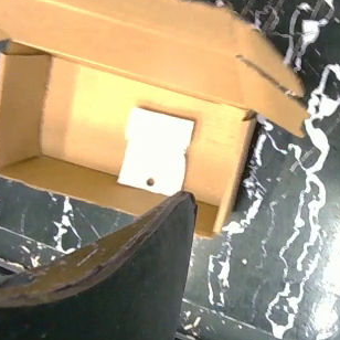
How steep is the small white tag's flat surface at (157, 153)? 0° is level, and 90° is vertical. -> 5°
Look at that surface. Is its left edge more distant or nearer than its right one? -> more distant
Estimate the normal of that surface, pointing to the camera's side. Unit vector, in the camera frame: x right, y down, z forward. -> (-0.38, 0.16, -0.91)
